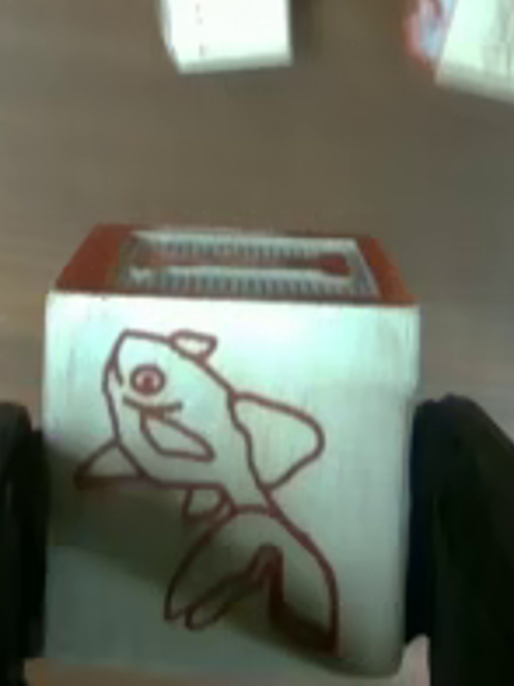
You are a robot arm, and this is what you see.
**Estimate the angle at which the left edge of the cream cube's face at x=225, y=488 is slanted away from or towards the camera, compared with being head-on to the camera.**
2° away.

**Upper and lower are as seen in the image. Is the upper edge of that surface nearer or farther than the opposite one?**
Nearer.

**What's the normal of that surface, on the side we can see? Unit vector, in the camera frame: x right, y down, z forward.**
x=0.00, y=0.30, z=-0.95

